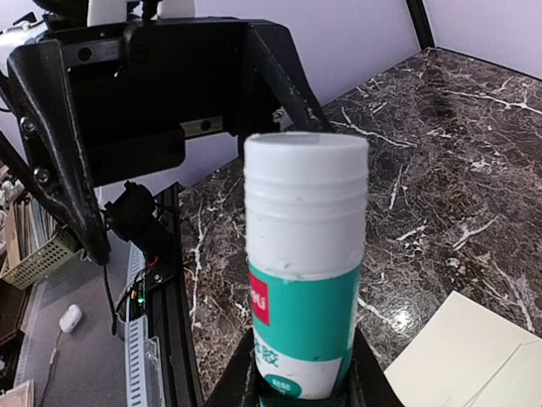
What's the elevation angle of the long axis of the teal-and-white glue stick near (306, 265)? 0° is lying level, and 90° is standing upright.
55 deg

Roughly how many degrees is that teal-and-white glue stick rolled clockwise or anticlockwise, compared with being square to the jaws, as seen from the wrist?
clockwise by 2 deg

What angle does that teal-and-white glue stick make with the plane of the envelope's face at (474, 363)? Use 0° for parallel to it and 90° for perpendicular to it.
55 deg

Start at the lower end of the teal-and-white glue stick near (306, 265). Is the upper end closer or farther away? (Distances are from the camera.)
closer

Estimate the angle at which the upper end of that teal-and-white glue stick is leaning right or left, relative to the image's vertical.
right by 2 deg

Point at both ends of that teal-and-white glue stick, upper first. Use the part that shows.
(310, 132) and (301, 398)

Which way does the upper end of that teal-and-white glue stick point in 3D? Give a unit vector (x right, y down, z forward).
[0.00, -0.95, -0.30]

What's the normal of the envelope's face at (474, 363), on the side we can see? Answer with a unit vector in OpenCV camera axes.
[-0.45, -0.68, -0.58]

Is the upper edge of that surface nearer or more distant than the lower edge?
more distant

